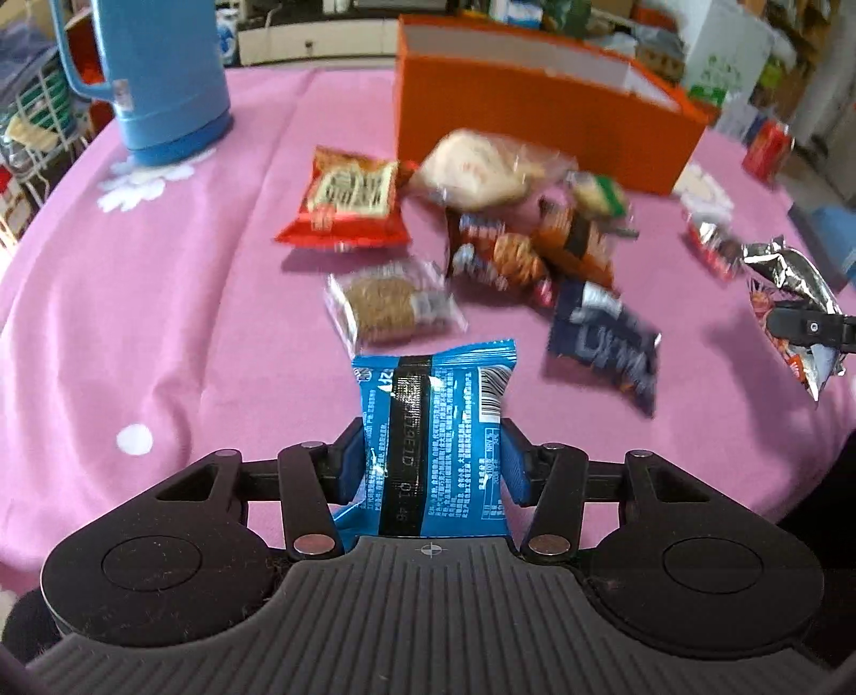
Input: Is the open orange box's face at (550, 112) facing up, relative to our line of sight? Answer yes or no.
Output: No
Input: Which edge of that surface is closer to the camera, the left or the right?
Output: Left
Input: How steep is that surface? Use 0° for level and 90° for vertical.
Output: 89 degrees
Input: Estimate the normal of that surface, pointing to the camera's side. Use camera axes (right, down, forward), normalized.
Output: (0.07, 0.86, -0.51)
